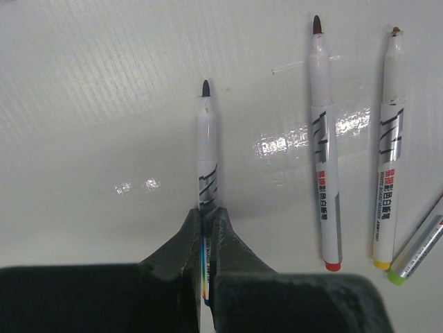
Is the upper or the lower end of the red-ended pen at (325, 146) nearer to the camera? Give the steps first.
Ends: lower (333, 271); upper (315, 16)
Axis, upper to lower (right, down, forward): x=0.22, y=0.89, z=0.39
Result: The upper end.
